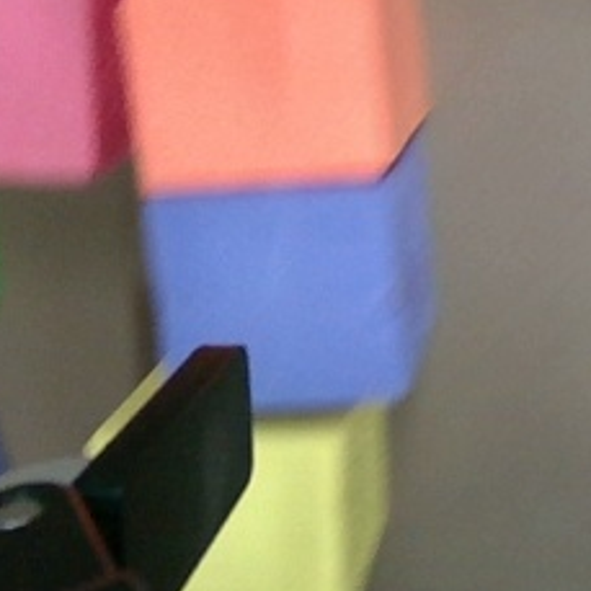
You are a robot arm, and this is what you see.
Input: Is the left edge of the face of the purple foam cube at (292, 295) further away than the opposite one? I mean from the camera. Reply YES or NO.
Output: YES
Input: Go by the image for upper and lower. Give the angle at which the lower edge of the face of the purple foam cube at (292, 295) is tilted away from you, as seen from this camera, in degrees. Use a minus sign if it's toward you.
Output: 22
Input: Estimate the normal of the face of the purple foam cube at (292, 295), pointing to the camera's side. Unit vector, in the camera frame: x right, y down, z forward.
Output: (-0.23, 0.37, -0.90)
